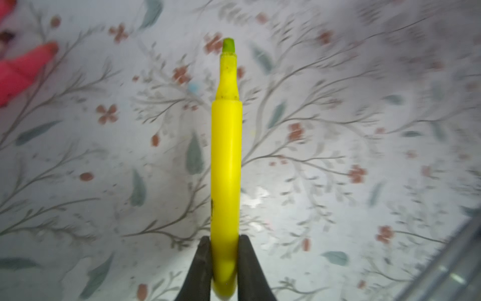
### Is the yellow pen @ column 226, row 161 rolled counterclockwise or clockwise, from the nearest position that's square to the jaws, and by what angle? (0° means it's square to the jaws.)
1 degree CW

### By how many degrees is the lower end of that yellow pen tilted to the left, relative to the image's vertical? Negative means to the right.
1

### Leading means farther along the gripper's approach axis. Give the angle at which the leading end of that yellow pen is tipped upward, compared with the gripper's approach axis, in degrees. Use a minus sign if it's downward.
69

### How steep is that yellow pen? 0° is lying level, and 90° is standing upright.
7 degrees

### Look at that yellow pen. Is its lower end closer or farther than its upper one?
farther

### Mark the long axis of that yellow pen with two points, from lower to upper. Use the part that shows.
column 223, row 299 and column 228, row 38

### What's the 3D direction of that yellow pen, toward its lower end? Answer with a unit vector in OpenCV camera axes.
[-0.03, 0.99, 0.10]

